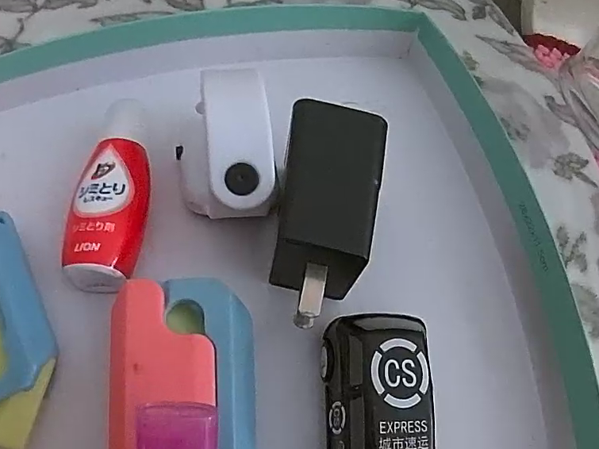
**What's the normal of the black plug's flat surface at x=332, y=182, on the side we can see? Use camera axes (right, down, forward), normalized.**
[0.15, -0.39, -0.91]

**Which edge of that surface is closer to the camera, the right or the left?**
The left edge.

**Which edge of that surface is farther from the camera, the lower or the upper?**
The upper edge.

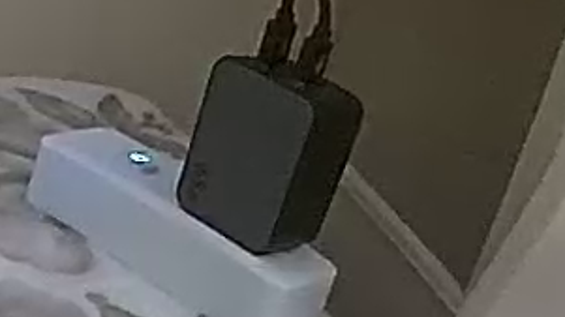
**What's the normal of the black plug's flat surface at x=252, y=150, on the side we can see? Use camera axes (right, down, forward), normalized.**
[-0.48, 0.13, -0.87]

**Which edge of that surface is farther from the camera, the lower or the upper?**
The lower edge.

